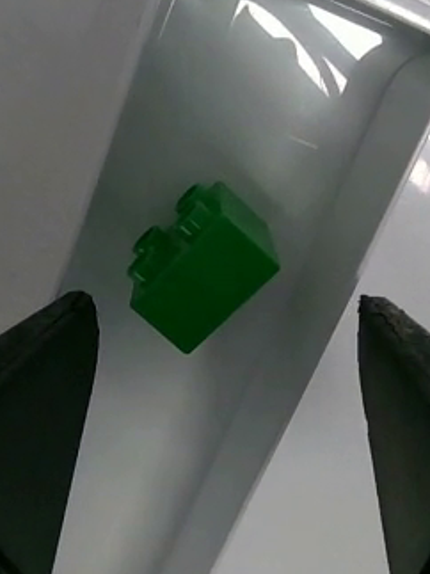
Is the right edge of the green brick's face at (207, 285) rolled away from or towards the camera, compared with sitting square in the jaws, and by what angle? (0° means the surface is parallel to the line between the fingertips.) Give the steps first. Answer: Normal (right, down, forward): (0.04, 0.39, -0.92)
Line between the fingertips: (1.00, 0.00, -0.06)
Result: away by 6 degrees
